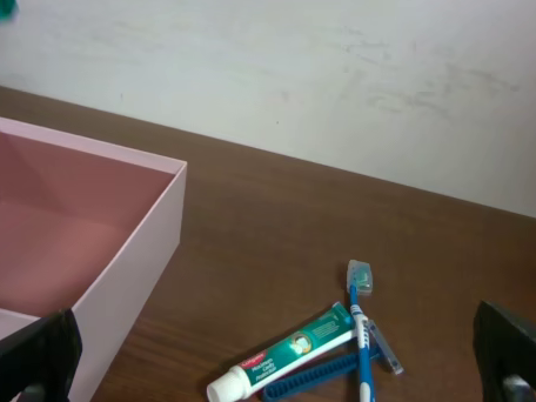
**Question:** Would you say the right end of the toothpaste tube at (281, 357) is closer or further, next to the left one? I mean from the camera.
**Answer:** Further

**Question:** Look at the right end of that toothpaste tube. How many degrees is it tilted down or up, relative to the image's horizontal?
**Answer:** 28° up

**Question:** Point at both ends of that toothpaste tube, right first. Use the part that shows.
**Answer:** (352, 319) and (207, 396)

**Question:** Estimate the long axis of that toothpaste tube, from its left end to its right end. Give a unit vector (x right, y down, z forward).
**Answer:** x=0.75, y=-0.12, z=0.65

